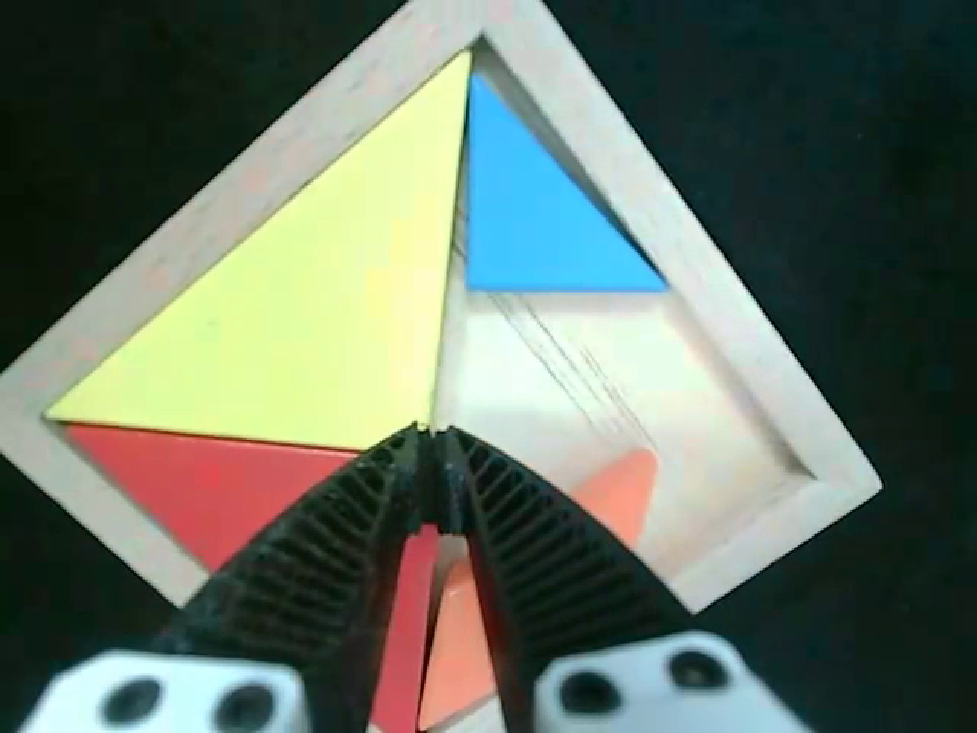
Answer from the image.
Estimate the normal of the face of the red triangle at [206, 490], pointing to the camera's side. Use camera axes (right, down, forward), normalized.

x=0.04, y=0.27, z=-0.96

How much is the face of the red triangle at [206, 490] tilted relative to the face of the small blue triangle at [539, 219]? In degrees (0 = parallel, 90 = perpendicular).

4°

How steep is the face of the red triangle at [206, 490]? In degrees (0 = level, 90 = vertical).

2°

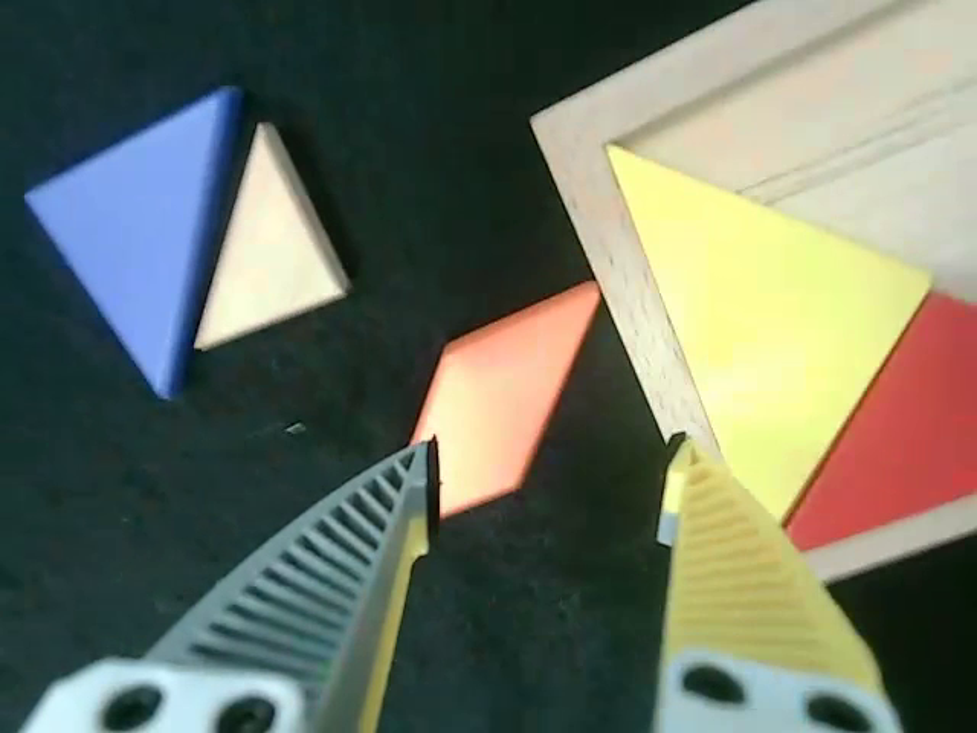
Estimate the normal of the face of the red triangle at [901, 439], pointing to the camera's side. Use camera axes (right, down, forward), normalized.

x=0.01, y=0.39, z=-0.92

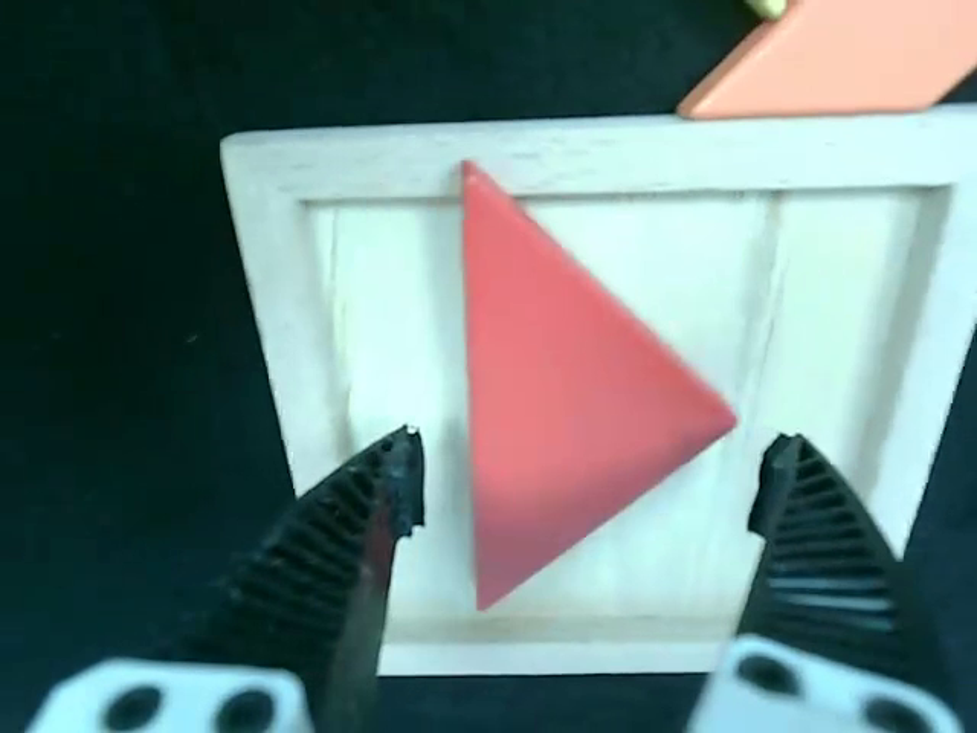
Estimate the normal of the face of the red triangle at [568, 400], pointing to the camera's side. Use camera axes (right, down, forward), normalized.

x=0.04, y=0.47, z=-0.88

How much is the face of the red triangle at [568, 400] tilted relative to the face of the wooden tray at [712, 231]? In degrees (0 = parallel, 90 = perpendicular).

1°

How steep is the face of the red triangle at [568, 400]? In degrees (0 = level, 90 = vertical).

1°

